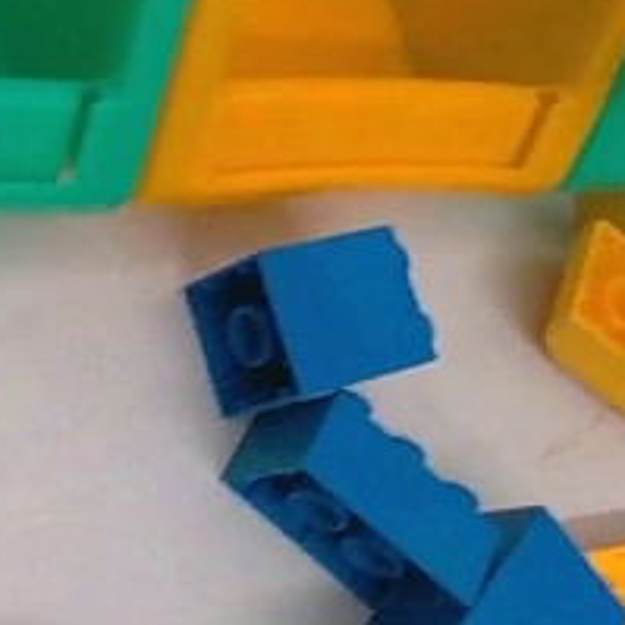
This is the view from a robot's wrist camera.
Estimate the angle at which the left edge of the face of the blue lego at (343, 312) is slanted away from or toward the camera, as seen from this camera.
Toward the camera by 38 degrees

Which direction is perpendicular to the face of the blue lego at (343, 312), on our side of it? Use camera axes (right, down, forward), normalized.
(0.58, -0.22, -0.78)

